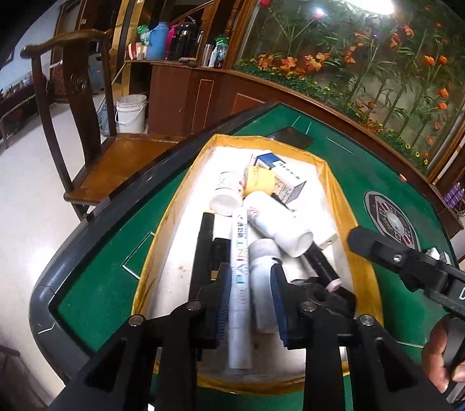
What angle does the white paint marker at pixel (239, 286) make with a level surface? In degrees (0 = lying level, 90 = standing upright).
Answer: 4°
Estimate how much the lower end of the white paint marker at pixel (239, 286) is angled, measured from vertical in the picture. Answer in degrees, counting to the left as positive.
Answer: 0
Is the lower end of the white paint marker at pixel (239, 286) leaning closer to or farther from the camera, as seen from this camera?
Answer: closer to the camera
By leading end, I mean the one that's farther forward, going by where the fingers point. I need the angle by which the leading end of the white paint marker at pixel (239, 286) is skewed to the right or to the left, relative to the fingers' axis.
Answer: 1° to the left
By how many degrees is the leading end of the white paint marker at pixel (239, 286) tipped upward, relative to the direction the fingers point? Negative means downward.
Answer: 30
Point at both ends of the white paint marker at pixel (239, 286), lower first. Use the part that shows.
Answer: (240, 369) and (240, 201)
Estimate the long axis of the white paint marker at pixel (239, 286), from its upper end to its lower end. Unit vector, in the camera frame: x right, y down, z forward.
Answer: x=-0.04, y=0.67, z=-0.74
